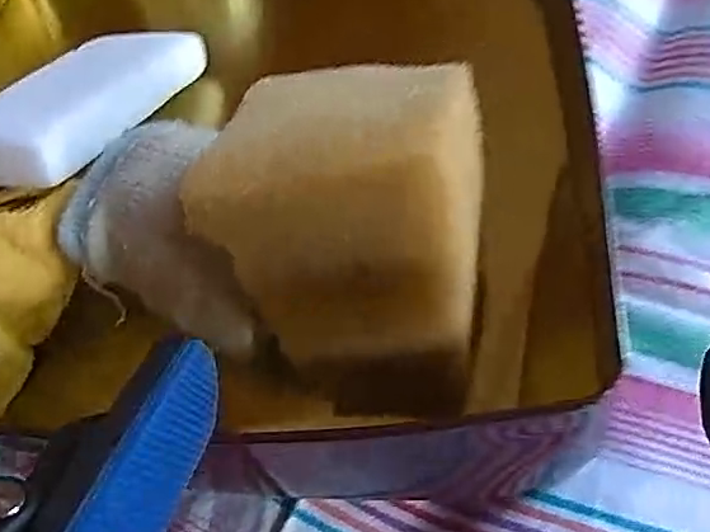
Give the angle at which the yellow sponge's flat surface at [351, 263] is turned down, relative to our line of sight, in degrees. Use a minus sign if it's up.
45
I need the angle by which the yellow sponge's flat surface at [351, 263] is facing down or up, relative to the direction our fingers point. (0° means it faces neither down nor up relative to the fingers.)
Down by 20°
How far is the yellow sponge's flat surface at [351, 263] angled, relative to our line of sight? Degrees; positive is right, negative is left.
-11
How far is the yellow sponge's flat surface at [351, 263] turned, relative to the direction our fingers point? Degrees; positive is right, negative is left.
-2
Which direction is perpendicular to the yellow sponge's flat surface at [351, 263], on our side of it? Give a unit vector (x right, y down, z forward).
(-0.13, 0.71, -0.70)
